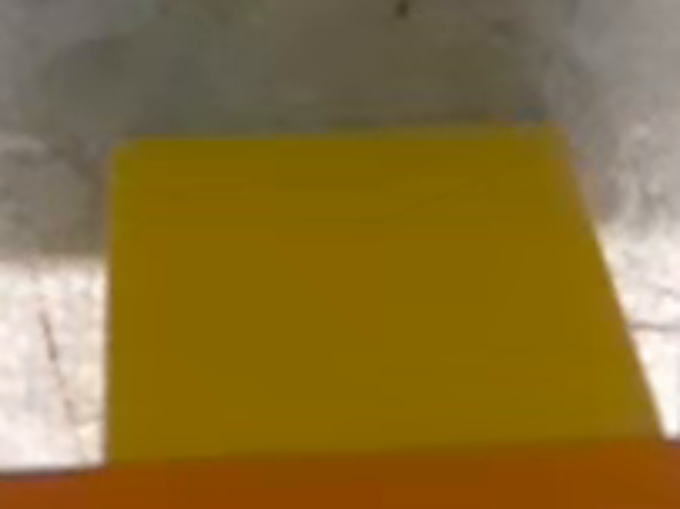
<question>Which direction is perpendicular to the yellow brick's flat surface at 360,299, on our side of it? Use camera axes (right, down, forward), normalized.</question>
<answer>(-0.05, -0.89, -0.45)</answer>
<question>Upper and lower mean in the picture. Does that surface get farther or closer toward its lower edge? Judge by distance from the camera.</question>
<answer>Closer.</answer>
